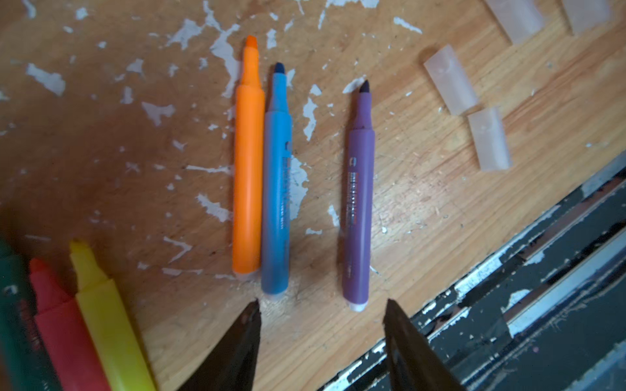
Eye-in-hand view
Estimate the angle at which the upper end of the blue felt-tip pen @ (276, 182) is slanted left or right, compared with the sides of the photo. 1 degree right
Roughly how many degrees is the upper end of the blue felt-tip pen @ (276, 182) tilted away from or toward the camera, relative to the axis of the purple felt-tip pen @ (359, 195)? 1 degree away
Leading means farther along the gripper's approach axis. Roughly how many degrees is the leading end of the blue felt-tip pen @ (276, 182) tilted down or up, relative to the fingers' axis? 66 degrees up
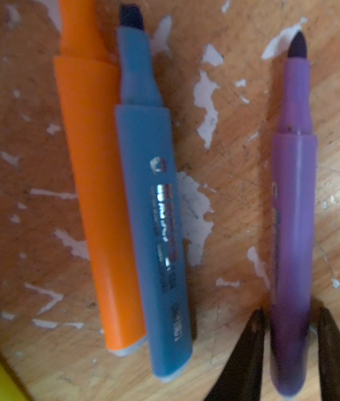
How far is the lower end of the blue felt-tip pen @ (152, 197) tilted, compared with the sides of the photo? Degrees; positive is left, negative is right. -8
